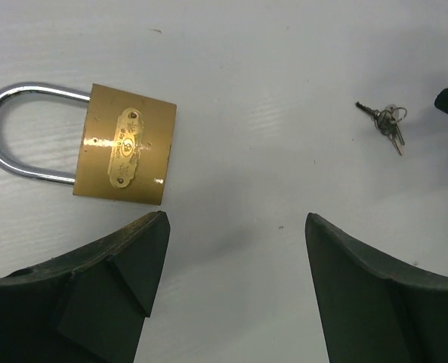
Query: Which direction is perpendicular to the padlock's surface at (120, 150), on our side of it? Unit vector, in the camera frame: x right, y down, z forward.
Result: [0.36, -0.01, -0.93]
